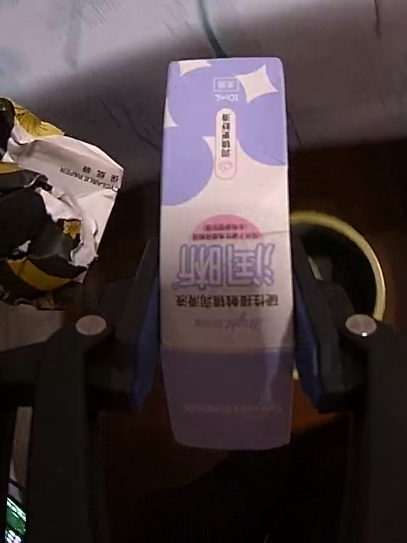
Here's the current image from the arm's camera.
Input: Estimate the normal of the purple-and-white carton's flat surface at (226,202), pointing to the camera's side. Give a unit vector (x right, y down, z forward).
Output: [-0.17, -0.06, -0.98]
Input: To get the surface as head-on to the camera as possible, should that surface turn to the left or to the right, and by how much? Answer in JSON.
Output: {"turn": "right", "degrees": 7}
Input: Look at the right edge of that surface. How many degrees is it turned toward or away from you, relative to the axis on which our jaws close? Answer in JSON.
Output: {"direction": "toward", "degrees": 7}
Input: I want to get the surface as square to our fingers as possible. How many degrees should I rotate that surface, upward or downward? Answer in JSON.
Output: {"turn": "down", "degrees": 37}
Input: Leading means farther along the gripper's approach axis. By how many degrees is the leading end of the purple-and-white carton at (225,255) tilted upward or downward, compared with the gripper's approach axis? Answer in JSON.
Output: {"direction": "up", "degrees": 56}
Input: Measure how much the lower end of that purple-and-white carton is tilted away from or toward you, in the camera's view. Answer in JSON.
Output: {"direction": "toward", "degrees": 4}
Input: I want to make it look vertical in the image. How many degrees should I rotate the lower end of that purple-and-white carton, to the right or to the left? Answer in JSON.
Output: {"turn": "right", "degrees": 1}
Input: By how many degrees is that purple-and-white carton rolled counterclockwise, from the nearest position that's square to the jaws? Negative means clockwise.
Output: -1
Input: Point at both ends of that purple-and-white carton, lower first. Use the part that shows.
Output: (222,449) and (227,58)
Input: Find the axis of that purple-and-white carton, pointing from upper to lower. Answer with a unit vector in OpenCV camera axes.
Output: [-0.02, 1.00, -0.01]
